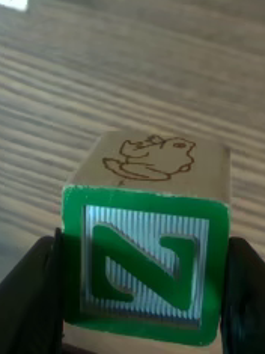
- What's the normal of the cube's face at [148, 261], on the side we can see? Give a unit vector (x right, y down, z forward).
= [-0.13, 0.42, -0.90]
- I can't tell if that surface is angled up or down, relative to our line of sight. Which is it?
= Down.
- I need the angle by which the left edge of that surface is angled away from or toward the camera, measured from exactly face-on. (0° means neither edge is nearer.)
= Away from the camera by 7°.
